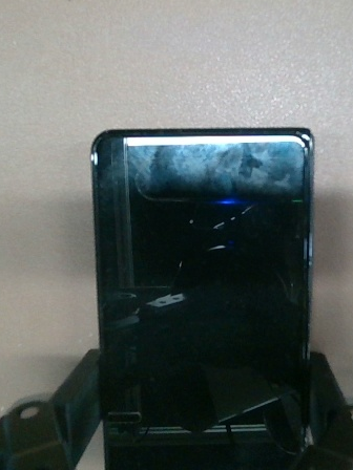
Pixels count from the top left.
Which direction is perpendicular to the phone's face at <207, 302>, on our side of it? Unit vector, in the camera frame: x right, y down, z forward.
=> [-0.15, 0.13, -0.98]
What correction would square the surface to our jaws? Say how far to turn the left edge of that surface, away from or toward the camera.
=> Turn it 1 deg toward the camera
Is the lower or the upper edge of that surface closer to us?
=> Upper
